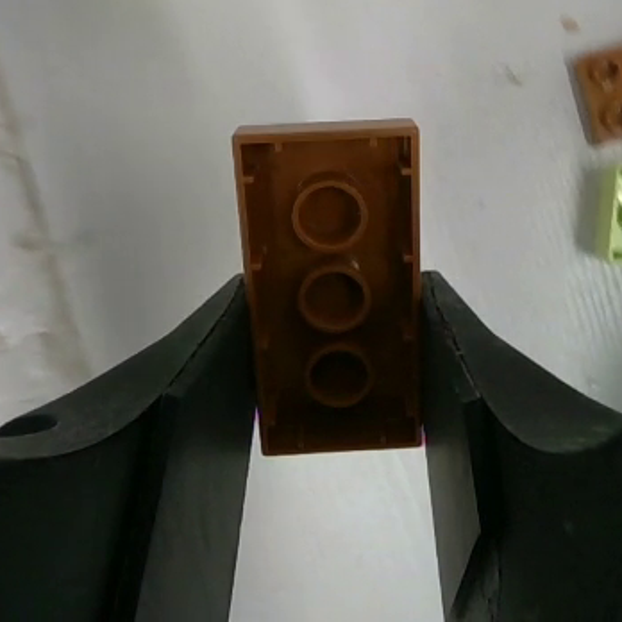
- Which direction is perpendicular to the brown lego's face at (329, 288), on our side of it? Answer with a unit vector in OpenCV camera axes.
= x=-0.03, y=0.40, z=-0.92
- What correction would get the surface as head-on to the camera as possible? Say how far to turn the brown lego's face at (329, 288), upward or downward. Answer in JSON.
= {"turn": "up", "degrees": 22}
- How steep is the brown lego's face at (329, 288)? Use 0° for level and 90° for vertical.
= 17 degrees
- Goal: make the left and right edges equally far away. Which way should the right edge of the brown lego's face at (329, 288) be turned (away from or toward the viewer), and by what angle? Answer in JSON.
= {"turn": "away", "degrees": 1}
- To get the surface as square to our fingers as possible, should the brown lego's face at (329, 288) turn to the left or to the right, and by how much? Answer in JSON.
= {"turn": "left", "degrees": 3}
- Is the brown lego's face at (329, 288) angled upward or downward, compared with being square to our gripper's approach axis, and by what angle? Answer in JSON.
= {"direction": "up", "degrees": 36}
